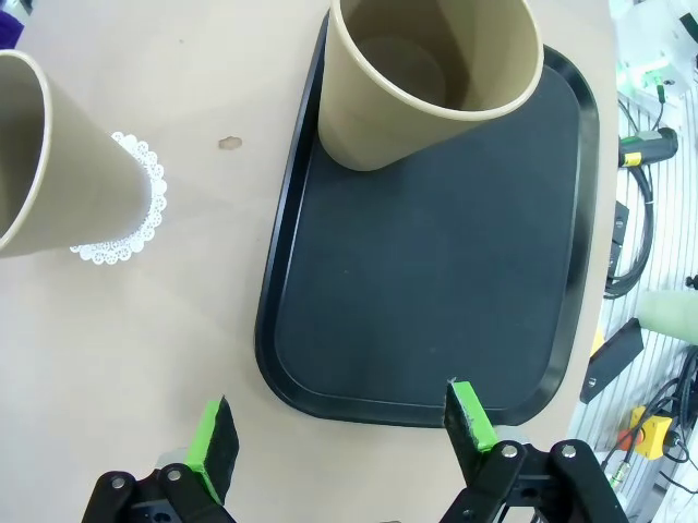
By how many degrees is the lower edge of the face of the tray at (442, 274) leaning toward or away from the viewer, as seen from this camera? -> 4 degrees away from the viewer
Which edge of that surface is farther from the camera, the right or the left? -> The right edge
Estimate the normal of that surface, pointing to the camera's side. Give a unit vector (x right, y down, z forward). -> x=0.18, y=0.03, z=-0.98
